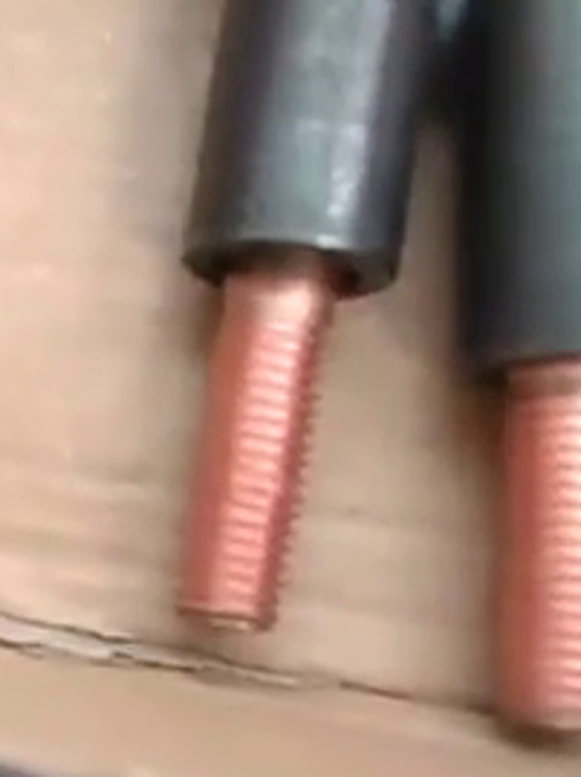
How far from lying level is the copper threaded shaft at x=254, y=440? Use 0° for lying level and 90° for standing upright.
0°
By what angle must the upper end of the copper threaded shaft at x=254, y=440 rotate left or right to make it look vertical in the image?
turn it left by 10°
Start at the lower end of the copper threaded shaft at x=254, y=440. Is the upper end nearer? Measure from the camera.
nope
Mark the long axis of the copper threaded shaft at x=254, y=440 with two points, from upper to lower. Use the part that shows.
x=288, y=247 and x=221, y=628
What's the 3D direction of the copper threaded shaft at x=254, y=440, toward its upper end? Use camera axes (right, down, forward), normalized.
(0.15, -0.97, 0.20)
